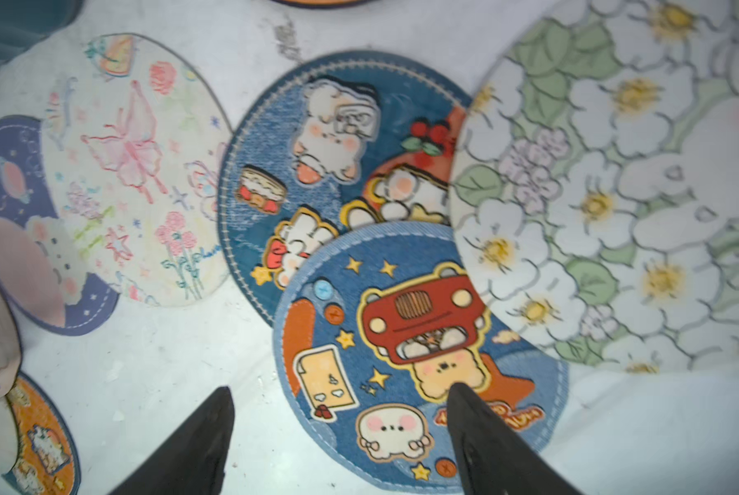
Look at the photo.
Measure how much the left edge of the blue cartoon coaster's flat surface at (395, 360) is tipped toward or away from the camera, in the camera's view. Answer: Away by 4 deg
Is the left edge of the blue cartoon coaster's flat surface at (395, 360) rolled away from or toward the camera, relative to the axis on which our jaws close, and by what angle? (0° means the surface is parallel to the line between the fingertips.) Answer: Away by 13 deg
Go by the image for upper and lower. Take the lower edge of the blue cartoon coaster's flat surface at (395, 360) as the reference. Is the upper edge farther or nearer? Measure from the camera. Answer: Nearer
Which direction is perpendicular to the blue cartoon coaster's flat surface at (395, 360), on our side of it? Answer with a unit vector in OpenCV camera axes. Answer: (-0.12, 0.24, -0.96)
